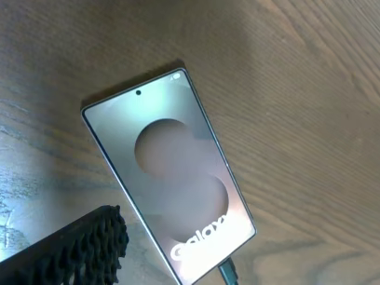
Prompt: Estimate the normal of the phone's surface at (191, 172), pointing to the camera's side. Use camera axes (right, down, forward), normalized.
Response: [0.33, 0.12, -0.94]

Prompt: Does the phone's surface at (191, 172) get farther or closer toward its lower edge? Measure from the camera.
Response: farther

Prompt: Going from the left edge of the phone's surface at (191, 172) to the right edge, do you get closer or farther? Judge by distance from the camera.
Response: farther

